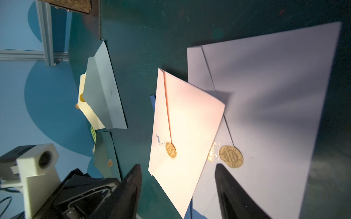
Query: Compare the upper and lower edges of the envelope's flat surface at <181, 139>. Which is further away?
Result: The lower edge.
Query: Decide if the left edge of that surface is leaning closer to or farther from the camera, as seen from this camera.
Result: Farther from the camera.
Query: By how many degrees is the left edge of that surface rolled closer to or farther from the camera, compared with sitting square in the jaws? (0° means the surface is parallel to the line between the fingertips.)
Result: Farther from the camera by 42°.
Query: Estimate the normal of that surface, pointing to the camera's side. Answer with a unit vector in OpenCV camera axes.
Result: [-0.67, 0.24, -0.70]
